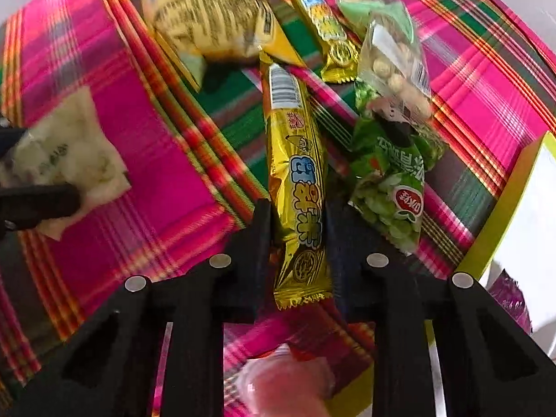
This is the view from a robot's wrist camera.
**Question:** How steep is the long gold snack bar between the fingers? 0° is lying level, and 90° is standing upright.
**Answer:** 3 deg.

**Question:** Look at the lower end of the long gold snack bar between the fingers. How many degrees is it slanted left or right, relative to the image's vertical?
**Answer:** Right by 6 deg.

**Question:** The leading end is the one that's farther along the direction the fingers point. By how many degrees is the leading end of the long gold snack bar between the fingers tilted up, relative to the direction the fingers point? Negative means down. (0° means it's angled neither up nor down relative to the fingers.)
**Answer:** 44

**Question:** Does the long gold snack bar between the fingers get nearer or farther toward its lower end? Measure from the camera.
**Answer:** Nearer.

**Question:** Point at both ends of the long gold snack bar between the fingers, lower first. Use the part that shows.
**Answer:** 310,307 and 283,53

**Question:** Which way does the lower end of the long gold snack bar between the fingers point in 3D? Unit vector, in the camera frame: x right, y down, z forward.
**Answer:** [0.07, 0.96, -0.28]

